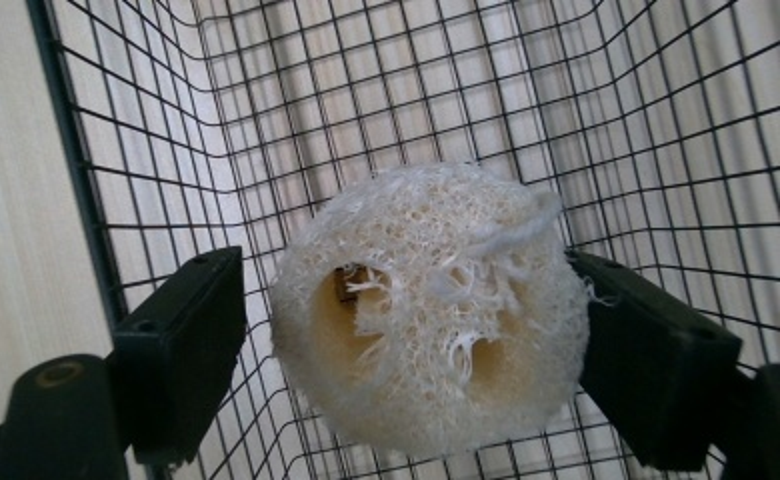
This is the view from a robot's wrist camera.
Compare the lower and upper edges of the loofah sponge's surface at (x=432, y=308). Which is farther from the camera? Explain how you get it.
Normal (right, down, forward): (-0.05, 0.23, -0.97)
Result: The lower edge
